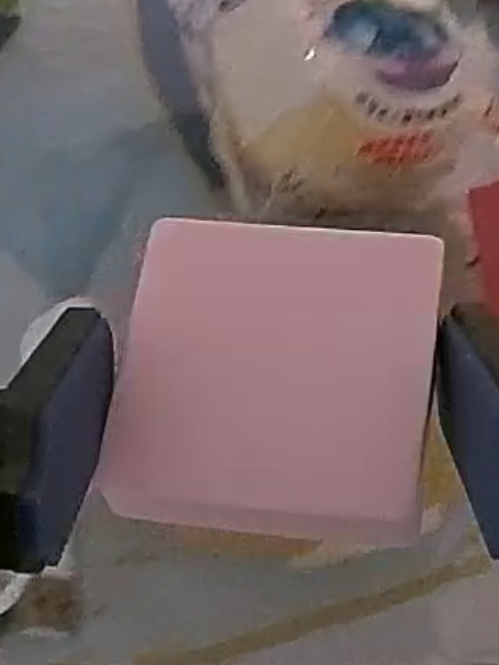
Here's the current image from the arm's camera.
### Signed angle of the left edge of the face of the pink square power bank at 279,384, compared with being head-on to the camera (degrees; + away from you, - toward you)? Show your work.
Normal (right, down, forward): [-0.14, -0.38, -0.91]
Result: 7

